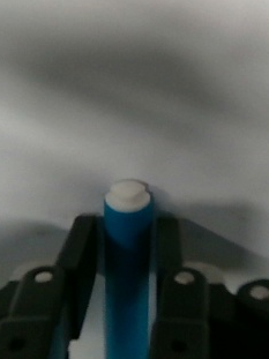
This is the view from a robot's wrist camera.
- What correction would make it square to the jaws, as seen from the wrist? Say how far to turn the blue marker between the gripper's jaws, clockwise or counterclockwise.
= turn it counterclockwise by 1 degree
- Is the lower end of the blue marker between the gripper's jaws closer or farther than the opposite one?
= farther
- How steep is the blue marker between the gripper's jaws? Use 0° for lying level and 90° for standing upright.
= 2 degrees
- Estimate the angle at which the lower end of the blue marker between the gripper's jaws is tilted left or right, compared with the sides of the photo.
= 0 degrees
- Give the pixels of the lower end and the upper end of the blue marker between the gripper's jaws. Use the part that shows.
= (128,358) and (127,180)
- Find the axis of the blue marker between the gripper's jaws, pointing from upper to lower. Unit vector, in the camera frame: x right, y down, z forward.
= x=0.00, y=0.93, z=0.37
